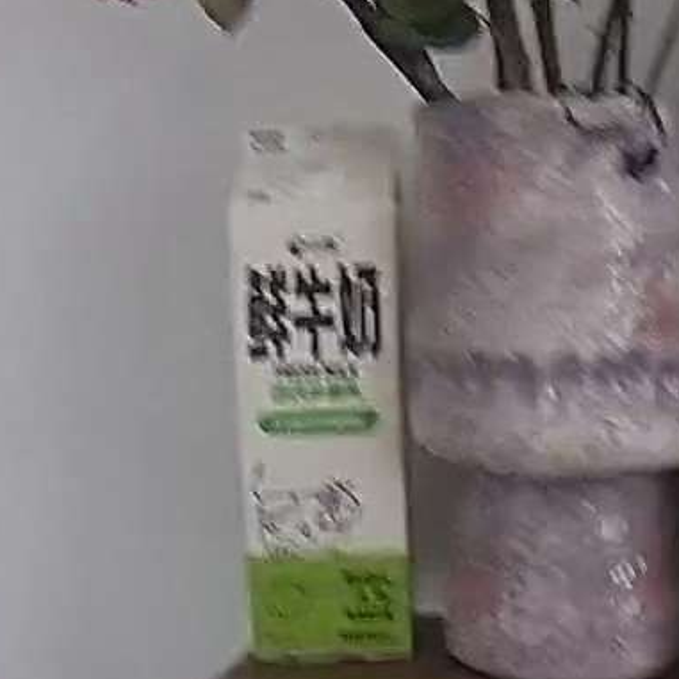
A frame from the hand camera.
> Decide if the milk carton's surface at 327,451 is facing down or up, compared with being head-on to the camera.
down
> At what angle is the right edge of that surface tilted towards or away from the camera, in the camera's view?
towards the camera by 7 deg
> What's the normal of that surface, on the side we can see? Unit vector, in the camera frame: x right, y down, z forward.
(-0.12, 0.10, -0.99)
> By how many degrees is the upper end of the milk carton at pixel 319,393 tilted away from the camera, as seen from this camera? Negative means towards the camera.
-7
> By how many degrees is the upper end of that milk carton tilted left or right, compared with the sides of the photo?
left by 3 deg
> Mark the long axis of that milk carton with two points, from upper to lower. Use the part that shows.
308,126 and 337,661
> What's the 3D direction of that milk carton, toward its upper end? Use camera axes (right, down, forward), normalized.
(-0.05, -1.00, -0.08)
